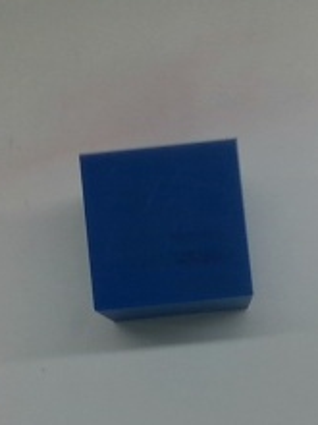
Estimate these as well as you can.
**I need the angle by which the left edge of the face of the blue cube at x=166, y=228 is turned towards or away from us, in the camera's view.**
2° away.

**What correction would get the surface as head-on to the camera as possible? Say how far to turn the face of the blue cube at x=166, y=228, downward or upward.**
Turn it 10° down.

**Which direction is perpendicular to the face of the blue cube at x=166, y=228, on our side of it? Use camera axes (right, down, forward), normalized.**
x=-0.04, y=-0.19, z=-0.98

